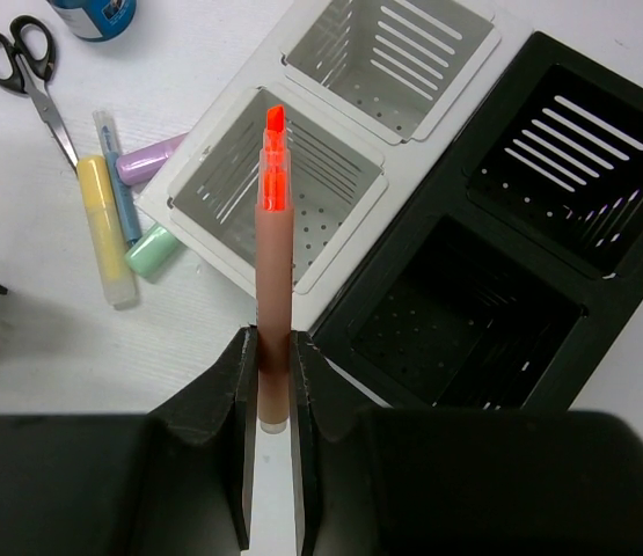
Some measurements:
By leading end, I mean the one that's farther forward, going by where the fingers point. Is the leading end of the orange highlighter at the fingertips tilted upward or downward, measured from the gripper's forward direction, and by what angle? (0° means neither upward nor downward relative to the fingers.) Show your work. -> Ends: upper (273, 105); lower (273, 432)
Axis, lower to upper (right, down, forward): [0.04, -0.94, -0.35]
Fingers: [-0.06, -0.76, 0.65]
Result: 61° upward
